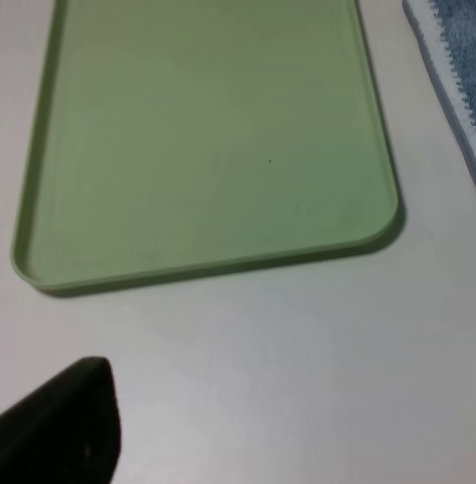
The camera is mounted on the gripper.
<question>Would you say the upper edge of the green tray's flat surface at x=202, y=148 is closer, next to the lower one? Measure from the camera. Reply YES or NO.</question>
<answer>NO</answer>
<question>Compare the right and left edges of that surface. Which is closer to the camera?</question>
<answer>the right edge</answer>
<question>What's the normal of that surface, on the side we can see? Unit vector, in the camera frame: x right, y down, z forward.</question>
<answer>[-0.20, -0.52, -0.83]</answer>
